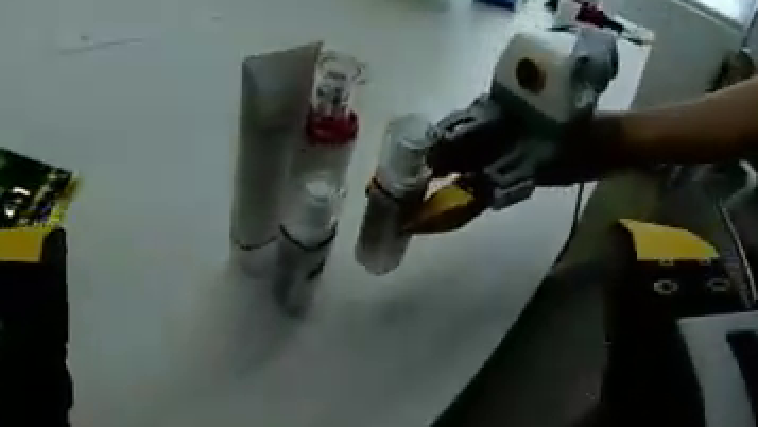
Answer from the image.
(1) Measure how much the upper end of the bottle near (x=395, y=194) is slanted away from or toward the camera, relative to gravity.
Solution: 1 degree away
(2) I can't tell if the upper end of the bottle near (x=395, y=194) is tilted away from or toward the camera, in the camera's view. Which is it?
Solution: toward
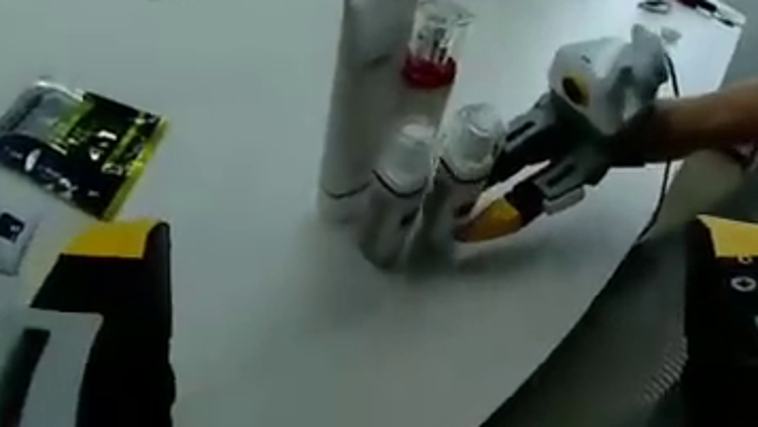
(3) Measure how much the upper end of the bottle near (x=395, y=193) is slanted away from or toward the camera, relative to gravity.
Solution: 4 degrees away
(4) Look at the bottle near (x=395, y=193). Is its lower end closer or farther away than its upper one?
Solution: farther away
